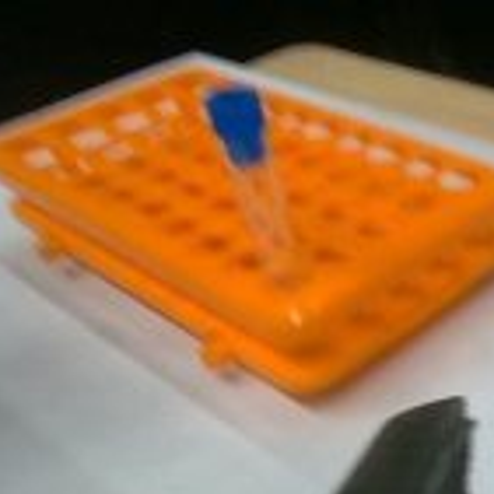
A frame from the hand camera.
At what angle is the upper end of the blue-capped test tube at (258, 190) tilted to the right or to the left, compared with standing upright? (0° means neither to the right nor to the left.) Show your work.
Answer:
Ends: upper (228, 87); lower (286, 285)
Axis, lower to upper (right, down, forward): [-0.23, -0.83, -0.50]
Up: [-0.28, -0.83, -0.48]
Result: to the right by 3°
